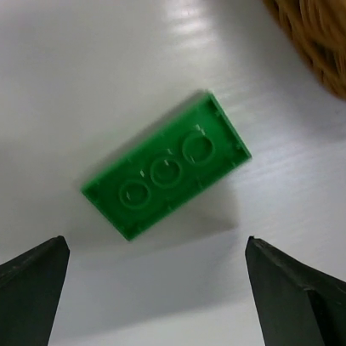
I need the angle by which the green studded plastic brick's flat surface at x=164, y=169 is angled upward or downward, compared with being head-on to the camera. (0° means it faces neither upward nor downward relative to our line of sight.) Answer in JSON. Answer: {"direction": "down", "degrees": 17}
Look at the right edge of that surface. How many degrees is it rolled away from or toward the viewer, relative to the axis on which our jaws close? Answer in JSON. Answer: {"direction": "away", "degrees": 6}
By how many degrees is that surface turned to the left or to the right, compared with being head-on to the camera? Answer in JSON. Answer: {"direction": "right", "degrees": 5}
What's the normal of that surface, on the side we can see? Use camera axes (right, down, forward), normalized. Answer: x=0.11, y=0.31, z=-0.95
